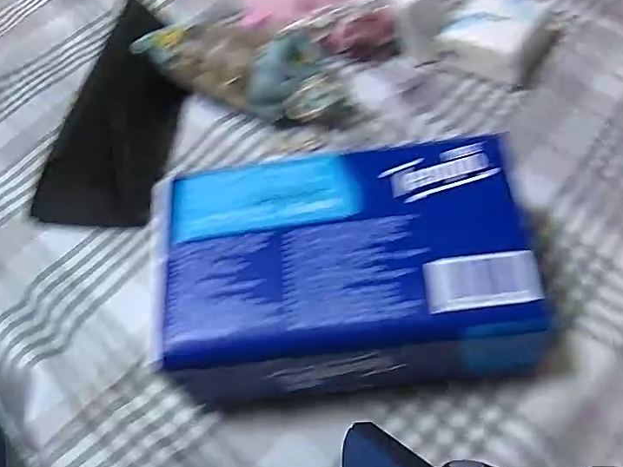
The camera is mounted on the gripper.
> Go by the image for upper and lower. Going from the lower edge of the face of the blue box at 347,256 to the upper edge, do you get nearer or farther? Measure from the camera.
farther
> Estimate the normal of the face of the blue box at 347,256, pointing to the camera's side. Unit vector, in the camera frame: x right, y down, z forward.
x=-0.14, y=-0.53, z=-0.84
